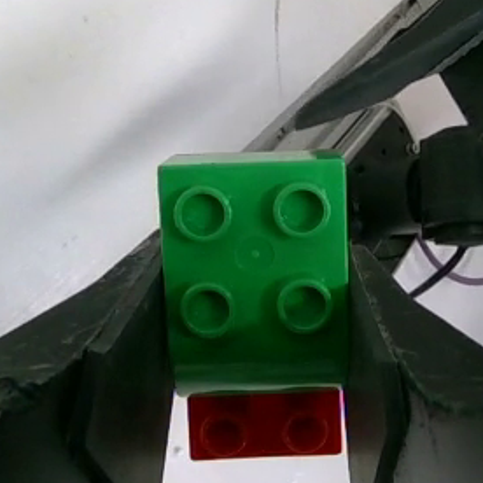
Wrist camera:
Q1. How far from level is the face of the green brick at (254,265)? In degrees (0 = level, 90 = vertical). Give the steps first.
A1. Normal (right, down, forward): x=-0.05, y=0.17, z=-0.98
Up: x=0.68, y=-0.07, z=-0.73
Result: 48 degrees

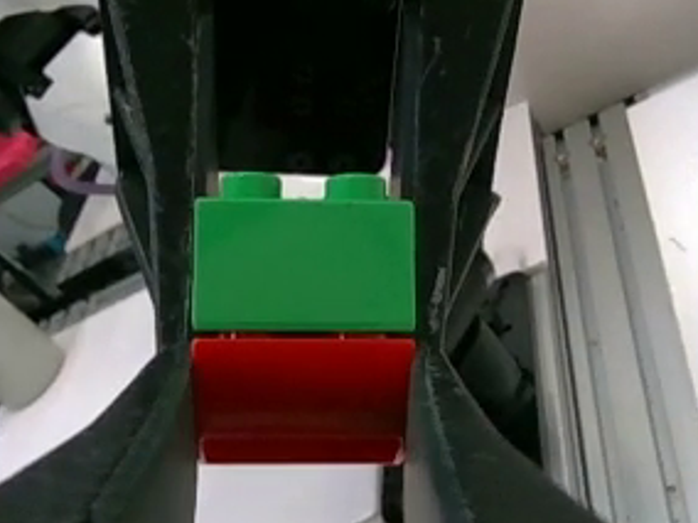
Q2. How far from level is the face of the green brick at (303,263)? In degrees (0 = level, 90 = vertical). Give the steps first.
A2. Normal (right, down, forward): x=0.04, y=-0.17, z=-0.99
Up: x=-0.57, y=-0.64, z=-0.52
Result: 54 degrees

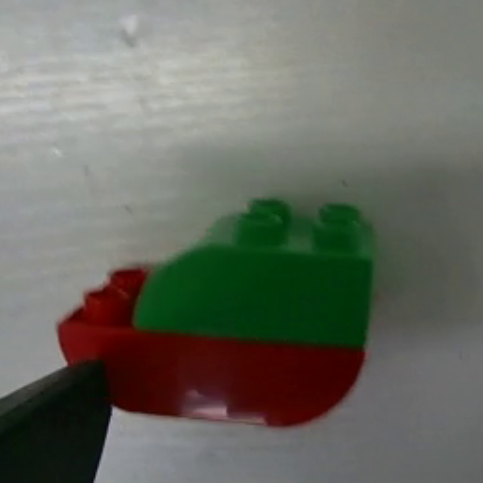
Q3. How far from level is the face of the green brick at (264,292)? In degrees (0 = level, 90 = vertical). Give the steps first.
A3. Normal (right, down, forward): x=-0.18, y=0.21, z=-0.96
Up: x=-0.16, y=0.23, z=-0.96
Result: 2 degrees

